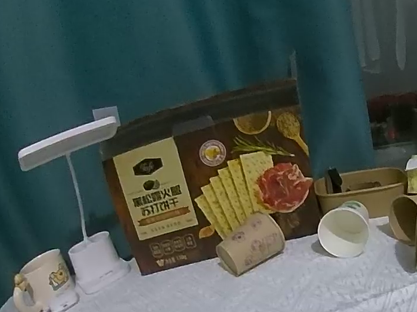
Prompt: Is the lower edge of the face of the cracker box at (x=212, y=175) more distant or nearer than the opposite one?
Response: more distant

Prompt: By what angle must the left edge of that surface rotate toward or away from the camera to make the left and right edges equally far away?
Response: turn it 7 degrees toward the camera

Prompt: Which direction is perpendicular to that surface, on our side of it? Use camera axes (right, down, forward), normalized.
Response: x=-0.12, y=0.15, z=-0.98

